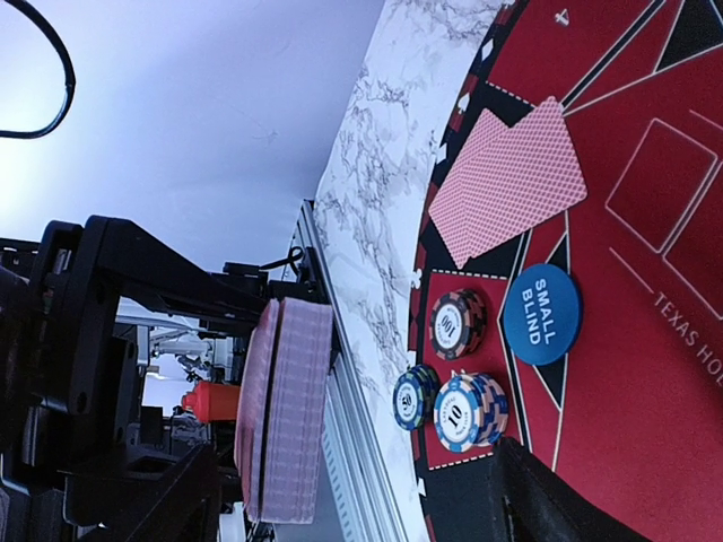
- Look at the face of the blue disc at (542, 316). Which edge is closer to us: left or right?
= Right.
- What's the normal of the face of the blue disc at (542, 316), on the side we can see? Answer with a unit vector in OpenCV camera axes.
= (-0.91, -0.13, -0.40)
